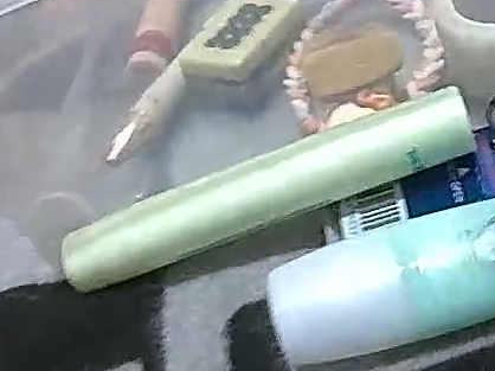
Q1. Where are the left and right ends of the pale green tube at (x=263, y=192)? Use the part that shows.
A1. (x=64, y=272) and (x=470, y=118)

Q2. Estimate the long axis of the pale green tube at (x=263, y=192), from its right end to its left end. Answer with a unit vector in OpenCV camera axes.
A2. x=-0.90, y=0.32, z=0.29

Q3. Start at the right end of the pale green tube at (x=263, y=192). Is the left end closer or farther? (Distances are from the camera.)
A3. farther

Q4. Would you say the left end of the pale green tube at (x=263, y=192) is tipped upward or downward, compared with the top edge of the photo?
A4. down

